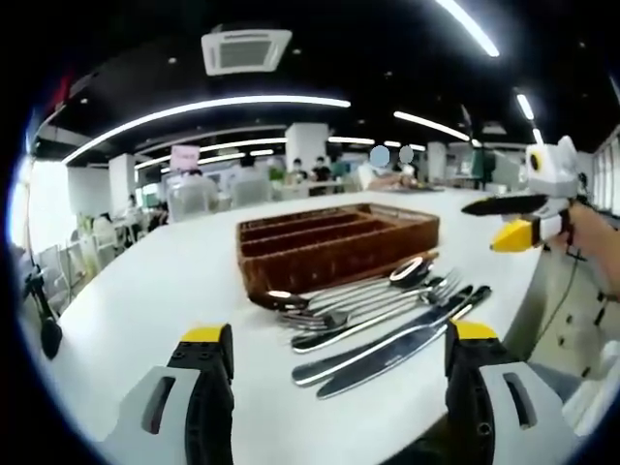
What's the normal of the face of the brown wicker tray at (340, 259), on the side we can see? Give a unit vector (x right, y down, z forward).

[0.34, 0.11, -0.93]

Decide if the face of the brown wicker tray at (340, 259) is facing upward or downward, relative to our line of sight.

Down.

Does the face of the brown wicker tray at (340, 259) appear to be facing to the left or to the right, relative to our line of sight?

Right.

